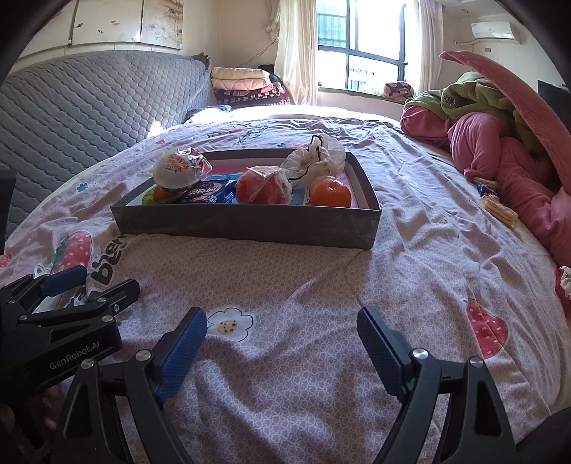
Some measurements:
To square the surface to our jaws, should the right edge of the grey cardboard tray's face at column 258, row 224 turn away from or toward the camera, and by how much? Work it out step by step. Normal (right, down, forward): [-0.14, 0.55, -0.82]
Line between the fingertips: [1.00, 0.00, 0.01]
Result: Turn it away from the camera by 9°.
